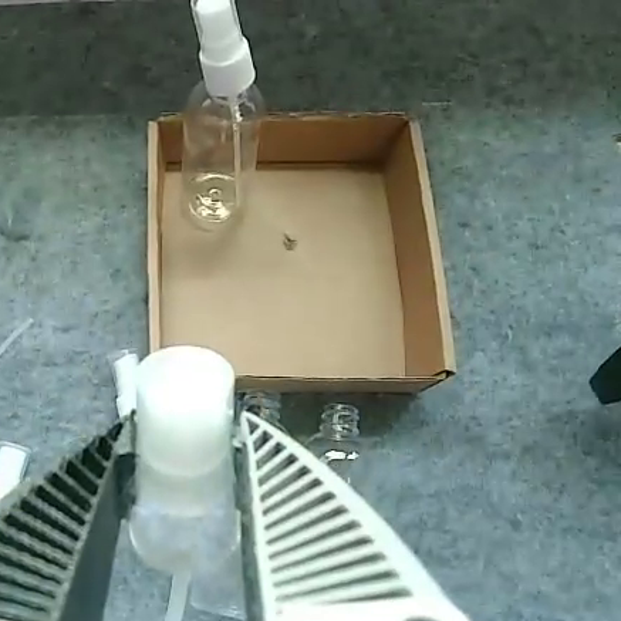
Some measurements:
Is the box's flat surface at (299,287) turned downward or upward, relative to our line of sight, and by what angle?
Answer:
up by 23°
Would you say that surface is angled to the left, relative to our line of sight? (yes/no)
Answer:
no
